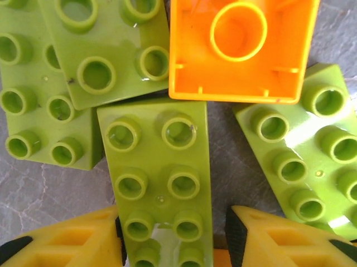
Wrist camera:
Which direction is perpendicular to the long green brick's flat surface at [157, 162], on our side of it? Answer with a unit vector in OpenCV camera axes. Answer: x=-0.04, y=0.32, z=-0.95
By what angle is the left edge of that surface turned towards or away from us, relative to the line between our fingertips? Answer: 2 deg away
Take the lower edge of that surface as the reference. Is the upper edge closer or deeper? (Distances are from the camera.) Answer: closer
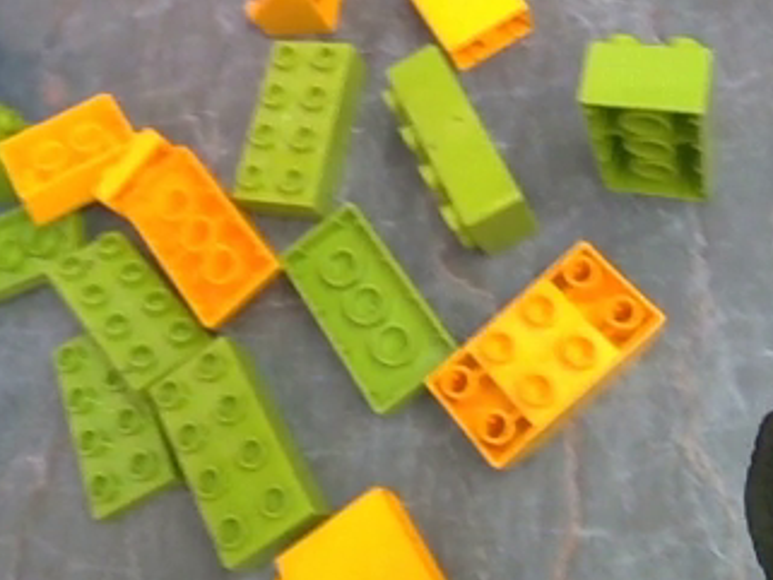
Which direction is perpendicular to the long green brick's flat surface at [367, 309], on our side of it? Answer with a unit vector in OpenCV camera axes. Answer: x=-0.28, y=-0.28, z=-0.92
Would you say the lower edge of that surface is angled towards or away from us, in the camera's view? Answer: towards
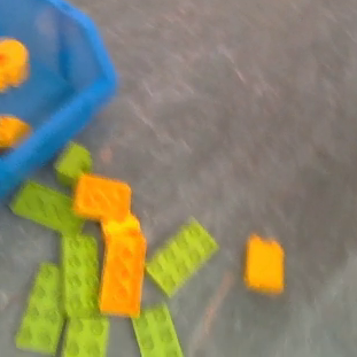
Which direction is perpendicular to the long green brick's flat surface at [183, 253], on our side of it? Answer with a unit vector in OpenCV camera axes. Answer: x=0.15, y=-0.43, z=-0.89
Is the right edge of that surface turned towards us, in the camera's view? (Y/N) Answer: N
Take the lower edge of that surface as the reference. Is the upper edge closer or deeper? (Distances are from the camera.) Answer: deeper
